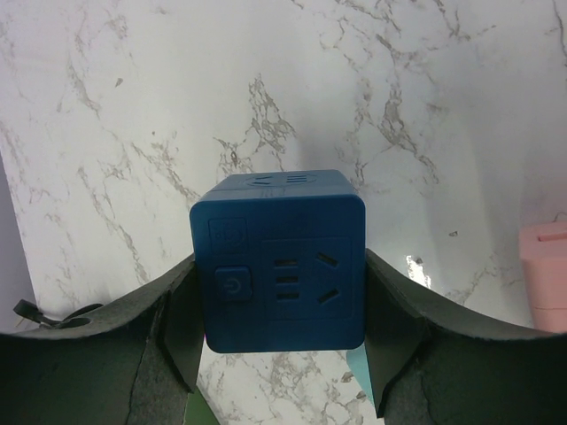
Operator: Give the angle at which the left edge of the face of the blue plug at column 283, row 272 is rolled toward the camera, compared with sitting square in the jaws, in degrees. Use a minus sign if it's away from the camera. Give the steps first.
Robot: Normal (right, down, forward): (-0.07, 0.23, -0.97)
Line between the fingertips: (1.00, -0.01, -0.02)
Result: -3
